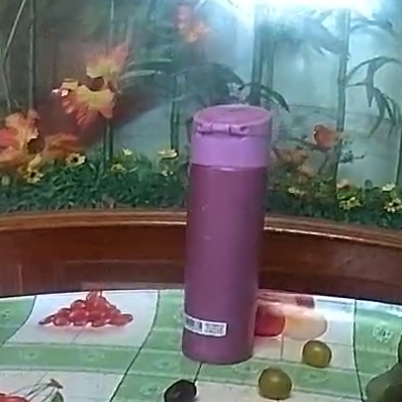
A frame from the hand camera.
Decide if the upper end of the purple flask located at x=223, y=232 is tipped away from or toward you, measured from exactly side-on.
Toward me.
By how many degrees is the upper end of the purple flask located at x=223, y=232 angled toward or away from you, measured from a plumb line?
1 deg toward me.
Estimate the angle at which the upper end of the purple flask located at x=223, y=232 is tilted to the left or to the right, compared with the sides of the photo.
4 deg to the right.
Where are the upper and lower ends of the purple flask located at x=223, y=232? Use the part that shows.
x=232, y=104 and x=214, y=362
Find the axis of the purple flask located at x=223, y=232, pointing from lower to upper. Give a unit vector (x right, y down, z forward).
[0.04, -0.99, -0.17]
